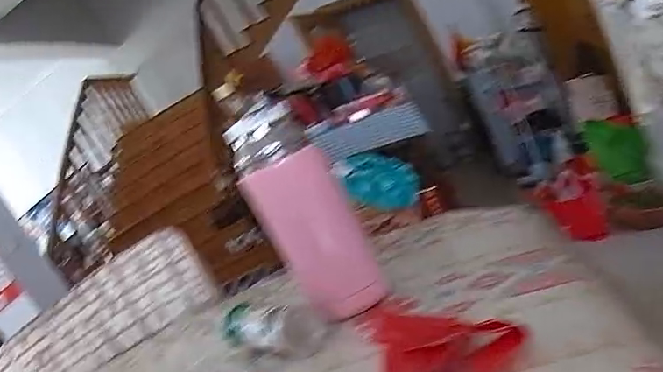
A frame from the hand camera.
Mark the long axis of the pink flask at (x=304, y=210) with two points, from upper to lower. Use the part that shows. (x=244, y=110) and (x=359, y=313)
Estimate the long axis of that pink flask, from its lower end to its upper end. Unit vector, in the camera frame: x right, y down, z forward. x=-0.45, y=-0.89, z=-0.07
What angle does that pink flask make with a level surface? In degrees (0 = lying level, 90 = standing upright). 86 deg
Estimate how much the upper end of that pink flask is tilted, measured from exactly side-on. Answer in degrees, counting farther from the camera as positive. -5
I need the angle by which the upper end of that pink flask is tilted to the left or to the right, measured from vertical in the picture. 30 deg left
